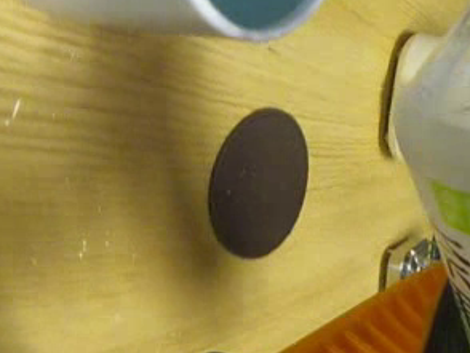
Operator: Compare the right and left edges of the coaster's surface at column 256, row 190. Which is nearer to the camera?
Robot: The left edge.
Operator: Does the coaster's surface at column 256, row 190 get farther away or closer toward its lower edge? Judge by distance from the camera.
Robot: Farther away.
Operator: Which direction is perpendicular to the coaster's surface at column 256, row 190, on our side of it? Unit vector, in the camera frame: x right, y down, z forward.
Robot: [0.75, 0.22, -0.62]
